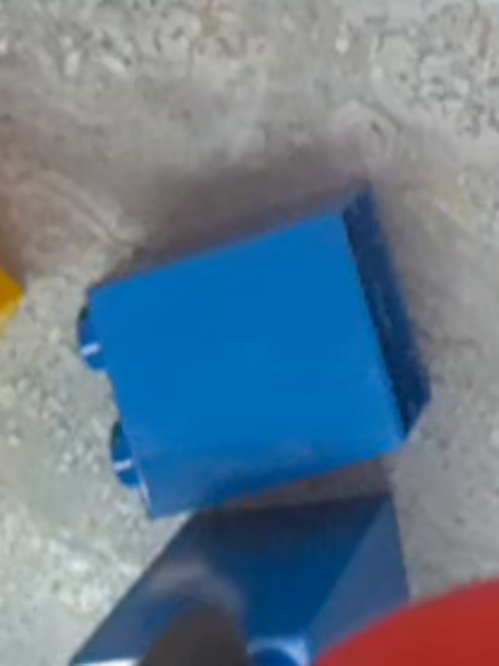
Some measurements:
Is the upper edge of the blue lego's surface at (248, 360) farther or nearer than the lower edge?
Nearer.
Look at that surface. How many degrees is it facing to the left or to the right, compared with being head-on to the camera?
20° left.
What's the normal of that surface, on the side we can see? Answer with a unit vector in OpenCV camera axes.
(-0.32, 0.29, -0.90)
